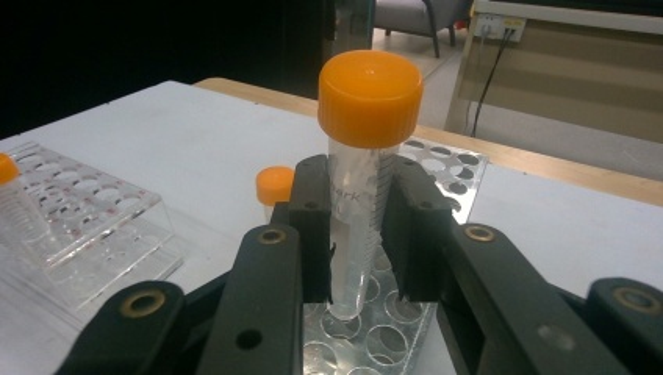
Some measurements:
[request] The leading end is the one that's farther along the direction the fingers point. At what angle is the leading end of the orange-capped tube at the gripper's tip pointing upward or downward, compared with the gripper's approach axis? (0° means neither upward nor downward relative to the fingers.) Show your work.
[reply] Ends: lower (344, 319); upper (376, 51)
Axis, upper to lower (right, down, forward): (-0.02, 0.66, 0.75)
Fingers: (-0.01, -0.31, 0.95)
Result: Down by 59°
